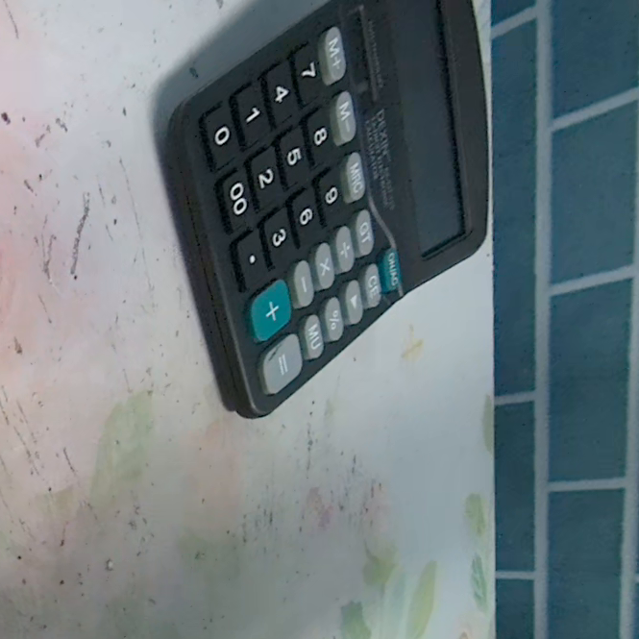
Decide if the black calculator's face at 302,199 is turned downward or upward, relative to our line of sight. Upward
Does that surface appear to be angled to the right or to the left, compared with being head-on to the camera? To the right
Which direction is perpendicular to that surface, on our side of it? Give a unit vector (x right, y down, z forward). [0.85, -0.08, -0.51]
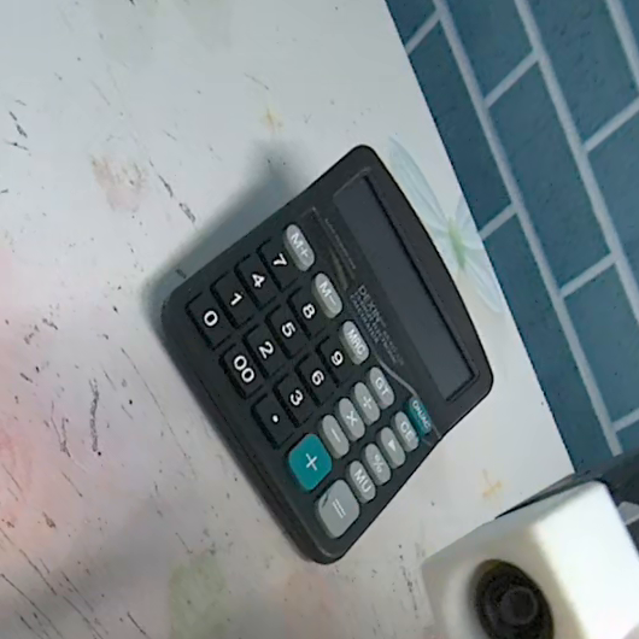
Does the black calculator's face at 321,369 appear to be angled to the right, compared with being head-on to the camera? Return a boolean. True
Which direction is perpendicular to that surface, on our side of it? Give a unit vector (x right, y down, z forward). [0.63, -0.47, -0.62]
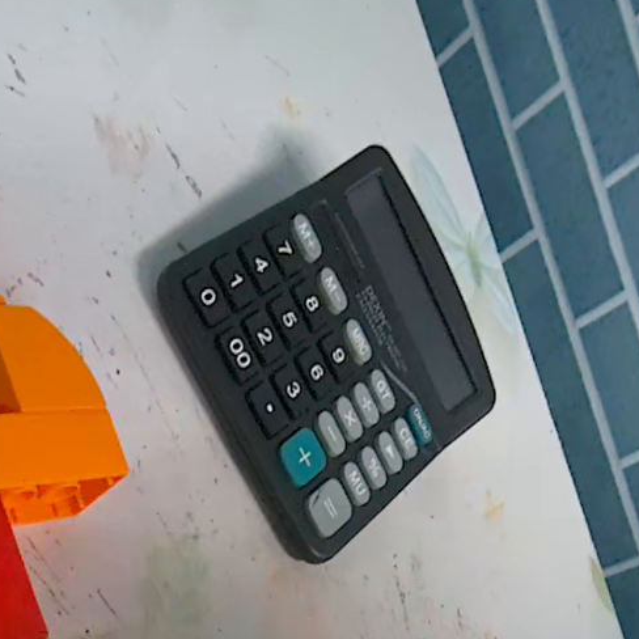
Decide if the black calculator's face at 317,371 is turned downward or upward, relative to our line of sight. Upward
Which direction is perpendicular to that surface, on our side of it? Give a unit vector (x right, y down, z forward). [0.65, -0.42, -0.63]
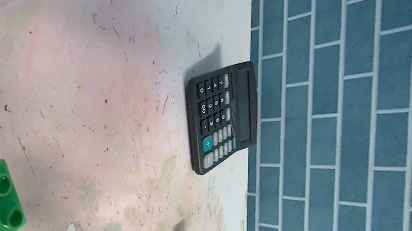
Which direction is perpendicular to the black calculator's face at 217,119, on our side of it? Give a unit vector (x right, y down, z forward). [0.89, -0.01, -0.46]
